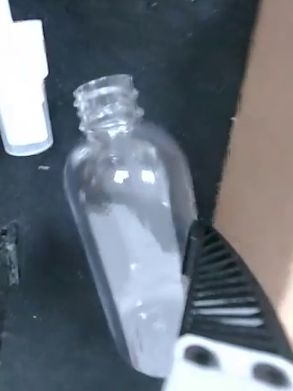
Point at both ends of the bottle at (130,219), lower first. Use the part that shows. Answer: (155,377) and (108,76)
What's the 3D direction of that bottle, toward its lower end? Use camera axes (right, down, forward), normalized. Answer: [0.12, 0.91, 0.39]
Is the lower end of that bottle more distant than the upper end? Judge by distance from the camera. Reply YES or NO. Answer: YES
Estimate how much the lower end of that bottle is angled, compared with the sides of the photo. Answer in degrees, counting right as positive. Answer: 9
